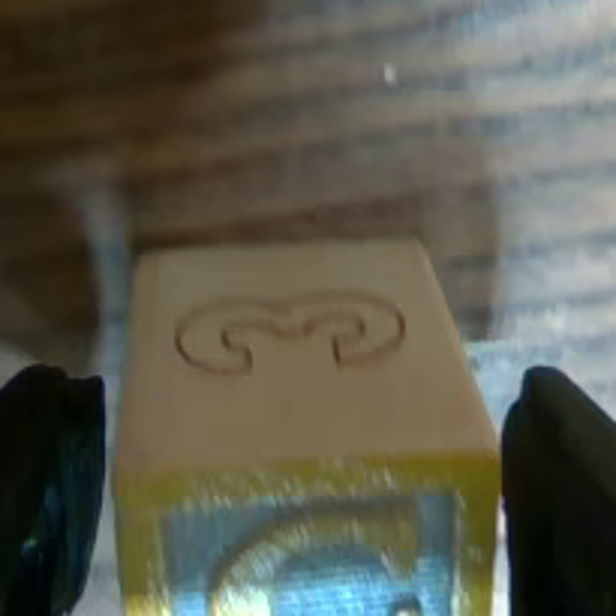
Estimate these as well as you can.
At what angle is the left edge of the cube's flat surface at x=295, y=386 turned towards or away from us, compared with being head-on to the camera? 1° towards
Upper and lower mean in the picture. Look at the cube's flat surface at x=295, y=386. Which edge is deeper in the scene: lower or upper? Upper
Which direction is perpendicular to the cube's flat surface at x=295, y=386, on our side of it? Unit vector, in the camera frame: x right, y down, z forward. (0.02, -0.78, -0.62)
